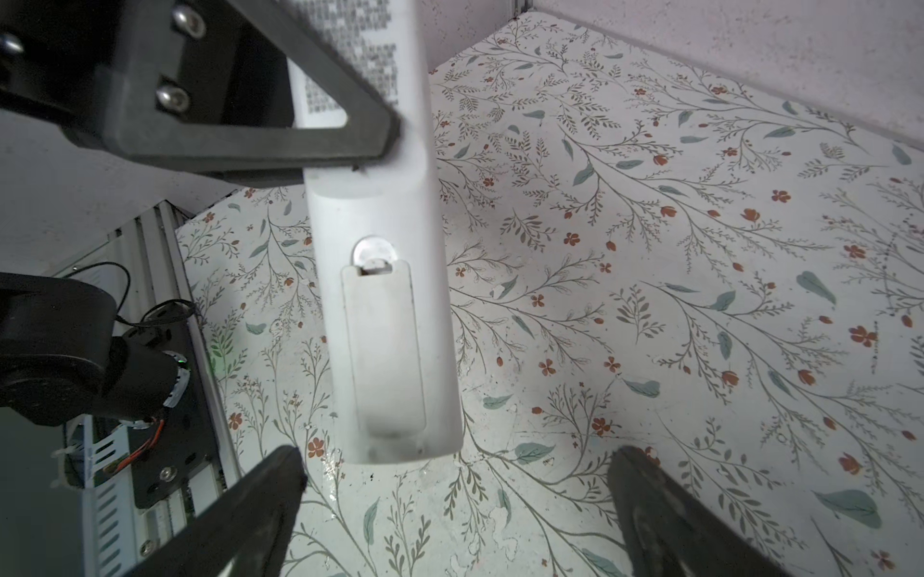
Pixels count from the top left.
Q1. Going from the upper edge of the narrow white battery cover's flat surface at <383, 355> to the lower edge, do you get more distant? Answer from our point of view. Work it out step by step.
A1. Normal (right, down, forward): (-0.05, 0.10, -0.99)
Result: Yep

